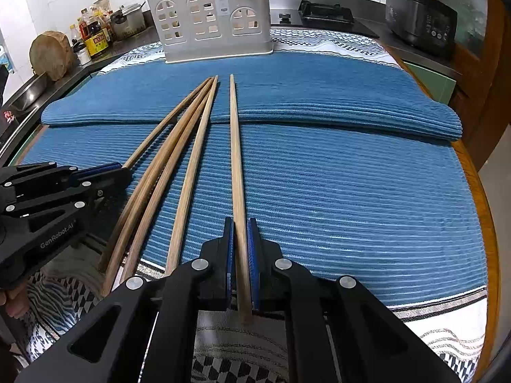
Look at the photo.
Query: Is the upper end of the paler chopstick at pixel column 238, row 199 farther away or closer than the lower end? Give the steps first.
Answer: Ends: upper column 231, row 74; lower column 246, row 323
Axis, lower to upper (right, down, forward): x=-0.10, y=-0.86, z=0.51
Result: farther away
